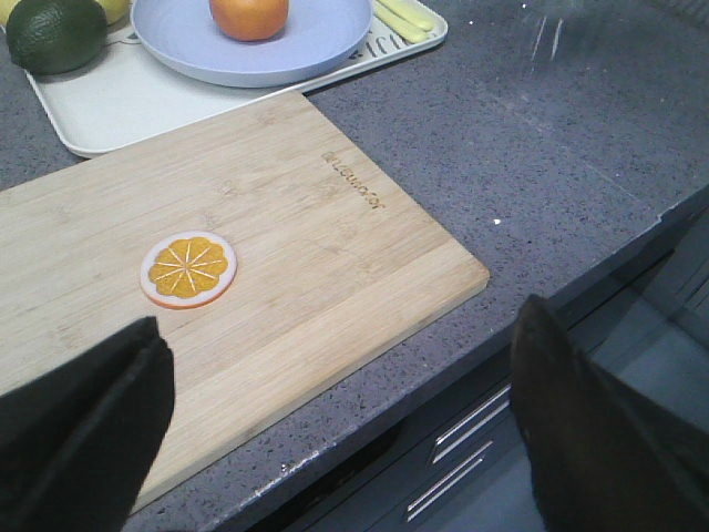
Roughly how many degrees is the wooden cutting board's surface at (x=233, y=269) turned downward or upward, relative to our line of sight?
37 degrees upward

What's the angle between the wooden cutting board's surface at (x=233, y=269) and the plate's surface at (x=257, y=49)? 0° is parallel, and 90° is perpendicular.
2 degrees

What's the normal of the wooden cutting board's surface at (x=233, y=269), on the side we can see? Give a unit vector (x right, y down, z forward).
x=0.05, y=-0.61, z=-0.79

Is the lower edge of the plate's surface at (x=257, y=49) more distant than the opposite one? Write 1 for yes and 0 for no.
0

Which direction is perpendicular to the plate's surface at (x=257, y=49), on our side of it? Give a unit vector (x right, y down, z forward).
x=0.03, y=-0.61, z=-0.79

